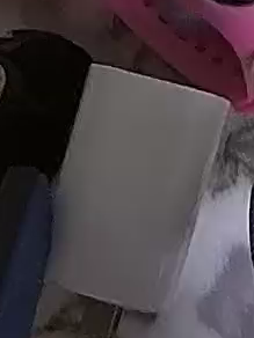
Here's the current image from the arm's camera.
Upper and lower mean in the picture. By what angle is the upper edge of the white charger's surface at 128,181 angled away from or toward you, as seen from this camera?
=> Toward me by 6 degrees.
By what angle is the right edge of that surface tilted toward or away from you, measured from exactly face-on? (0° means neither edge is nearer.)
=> Toward me by 5 degrees.
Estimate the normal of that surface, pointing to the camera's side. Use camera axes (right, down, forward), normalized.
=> x=-0.08, y=0.08, z=-0.99
